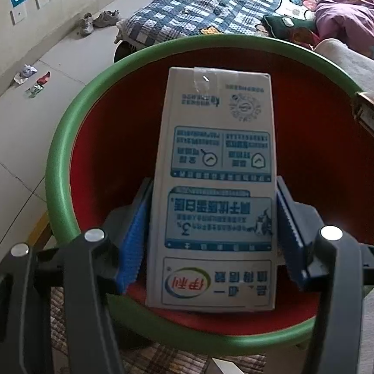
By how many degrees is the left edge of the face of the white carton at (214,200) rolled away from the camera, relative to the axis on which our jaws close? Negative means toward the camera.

-4

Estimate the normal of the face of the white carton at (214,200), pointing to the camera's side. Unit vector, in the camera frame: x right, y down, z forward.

[-0.01, -0.18, -0.98]

